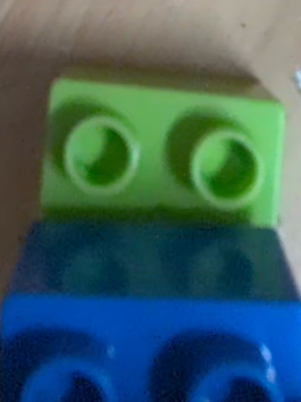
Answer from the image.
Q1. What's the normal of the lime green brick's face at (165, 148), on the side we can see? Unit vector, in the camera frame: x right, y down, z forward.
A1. [0.02, 0.21, -0.98]

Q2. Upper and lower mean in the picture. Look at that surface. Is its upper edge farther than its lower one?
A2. No

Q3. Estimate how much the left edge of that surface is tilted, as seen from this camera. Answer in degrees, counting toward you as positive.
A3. 2

